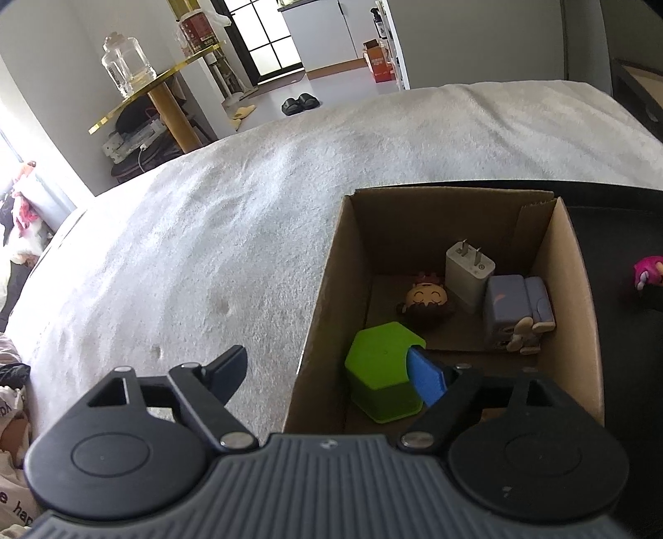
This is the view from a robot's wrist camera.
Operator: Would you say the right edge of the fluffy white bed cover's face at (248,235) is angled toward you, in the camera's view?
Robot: yes
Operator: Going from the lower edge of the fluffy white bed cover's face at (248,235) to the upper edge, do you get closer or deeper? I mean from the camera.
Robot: deeper
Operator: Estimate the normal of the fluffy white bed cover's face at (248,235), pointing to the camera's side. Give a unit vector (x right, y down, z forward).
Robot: [-0.30, -0.63, -0.72]
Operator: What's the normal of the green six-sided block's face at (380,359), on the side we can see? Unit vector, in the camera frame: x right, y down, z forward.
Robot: [-0.20, -0.73, -0.65]
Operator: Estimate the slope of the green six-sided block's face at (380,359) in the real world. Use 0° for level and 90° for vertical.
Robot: 9°
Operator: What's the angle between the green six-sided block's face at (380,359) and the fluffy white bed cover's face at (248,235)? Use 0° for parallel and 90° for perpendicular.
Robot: 9°
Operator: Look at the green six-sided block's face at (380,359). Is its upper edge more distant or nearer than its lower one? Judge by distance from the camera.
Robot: more distant
